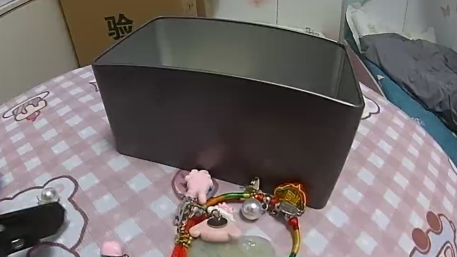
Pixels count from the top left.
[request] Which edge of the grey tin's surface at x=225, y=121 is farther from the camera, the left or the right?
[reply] Left
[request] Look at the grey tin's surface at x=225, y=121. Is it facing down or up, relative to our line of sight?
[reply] Down
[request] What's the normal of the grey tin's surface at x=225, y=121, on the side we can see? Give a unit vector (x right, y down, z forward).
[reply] (-0.26, 0.56, -0.78)
